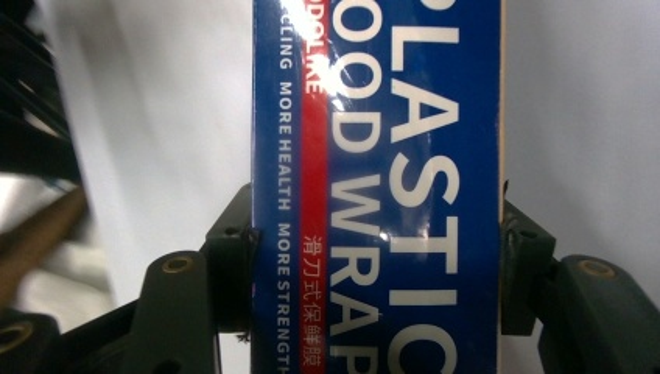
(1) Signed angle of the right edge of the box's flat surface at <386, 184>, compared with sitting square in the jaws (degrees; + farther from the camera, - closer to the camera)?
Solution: -2
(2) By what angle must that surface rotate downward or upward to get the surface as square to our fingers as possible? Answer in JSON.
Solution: {"turn": "down", "degrees": 17}
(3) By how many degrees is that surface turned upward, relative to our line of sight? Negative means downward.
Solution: 0
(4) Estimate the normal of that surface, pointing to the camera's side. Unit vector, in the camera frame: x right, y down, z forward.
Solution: [-0.03, 0.01, -1.00]
